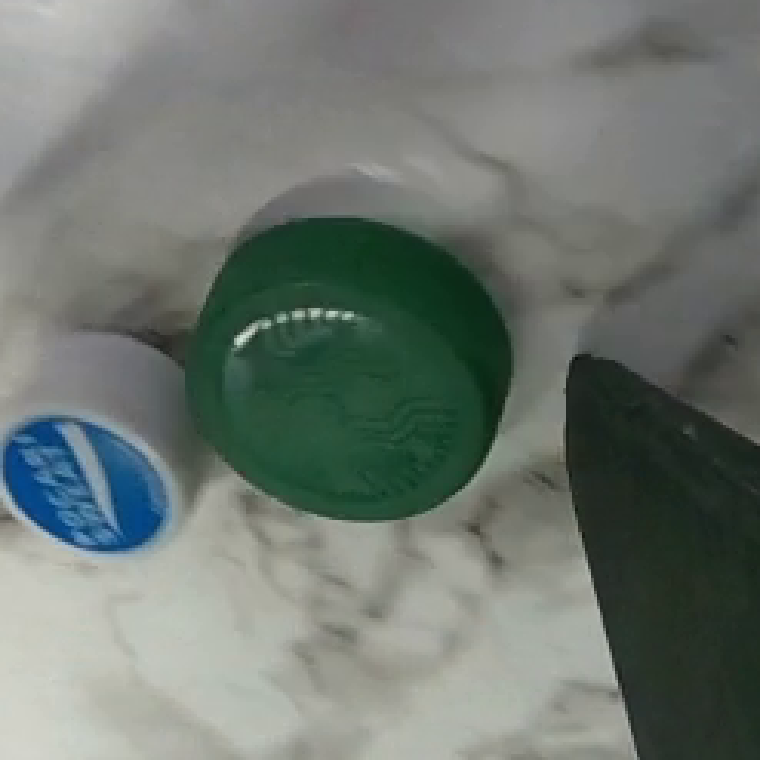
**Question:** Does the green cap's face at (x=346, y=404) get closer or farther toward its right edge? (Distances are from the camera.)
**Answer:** closer

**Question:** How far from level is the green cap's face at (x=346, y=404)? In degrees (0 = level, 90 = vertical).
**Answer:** 4 degrees

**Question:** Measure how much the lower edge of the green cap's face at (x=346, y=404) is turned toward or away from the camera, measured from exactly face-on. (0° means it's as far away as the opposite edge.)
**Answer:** away from the camera by 36 degrees

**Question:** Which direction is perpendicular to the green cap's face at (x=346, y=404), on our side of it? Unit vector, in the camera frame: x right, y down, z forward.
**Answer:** x=-0.16, y=0.56, z=-0.82

